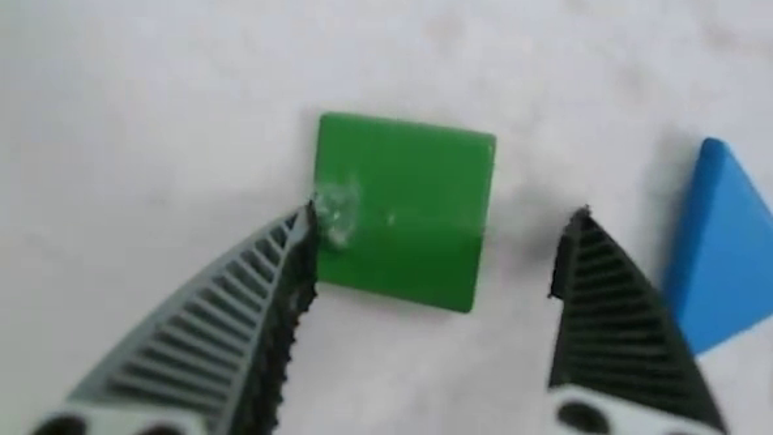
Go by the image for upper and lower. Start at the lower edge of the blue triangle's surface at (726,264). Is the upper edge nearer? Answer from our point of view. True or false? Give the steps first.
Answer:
Normal (right, down, forward): (-0.04, 0.20, -0.98)
Result: True
